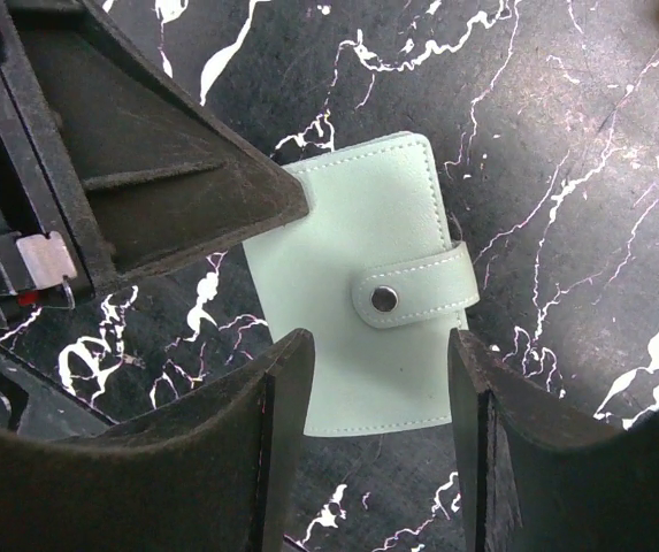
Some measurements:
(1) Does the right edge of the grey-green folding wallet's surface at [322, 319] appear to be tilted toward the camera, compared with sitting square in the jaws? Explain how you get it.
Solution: Normal (right, down, forward): [-0.34, 0.15, -0.93]
Line between the fingertips: [0.99, -0.01, -0.13]
Result: yes
